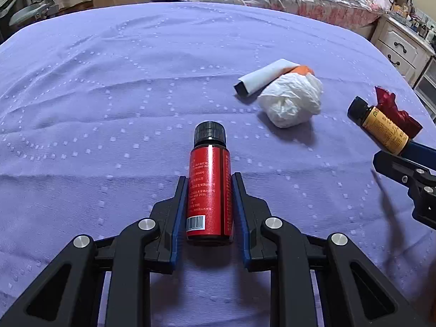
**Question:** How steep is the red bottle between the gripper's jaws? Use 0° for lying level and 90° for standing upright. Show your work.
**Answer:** Ends: upper column 210, row 121; lower column 207, row 242
Axis, lower to upper (right, down, forward): (0.00, -0.88, 0.47)
Up: (0.10, -0.50, -0.86)
Result: 2 deg

